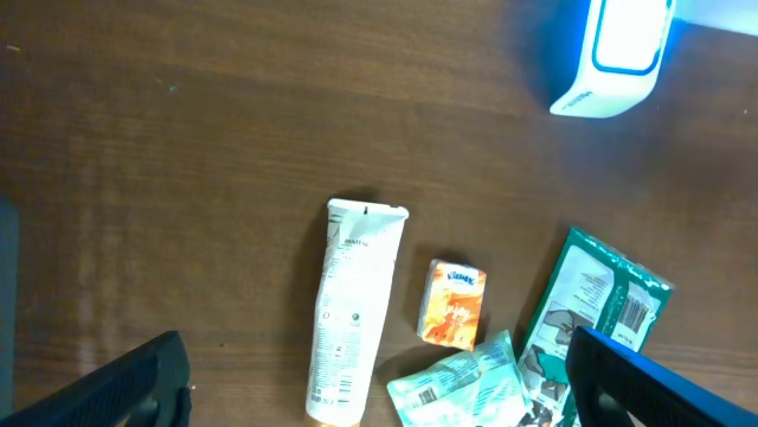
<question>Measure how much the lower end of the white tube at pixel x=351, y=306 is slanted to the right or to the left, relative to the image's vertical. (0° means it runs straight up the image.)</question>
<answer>9° left</answer>
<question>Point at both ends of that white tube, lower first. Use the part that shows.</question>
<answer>x=331, y=424 and x=368, y=201</answer>
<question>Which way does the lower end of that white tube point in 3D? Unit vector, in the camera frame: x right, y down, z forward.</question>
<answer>x=-0.15, y=0.97, z=-0.20</answer>
